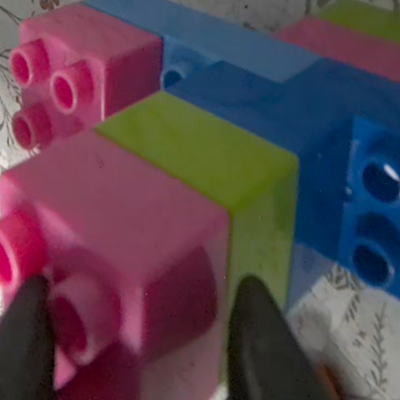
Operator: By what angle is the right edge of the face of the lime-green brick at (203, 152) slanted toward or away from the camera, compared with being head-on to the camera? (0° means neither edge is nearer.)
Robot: 7 degrees away from the camera
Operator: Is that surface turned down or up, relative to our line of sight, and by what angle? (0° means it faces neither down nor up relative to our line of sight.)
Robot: 58 degrees up
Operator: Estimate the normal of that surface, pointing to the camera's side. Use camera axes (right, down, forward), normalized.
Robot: (0.06, -0.81, -0.59)
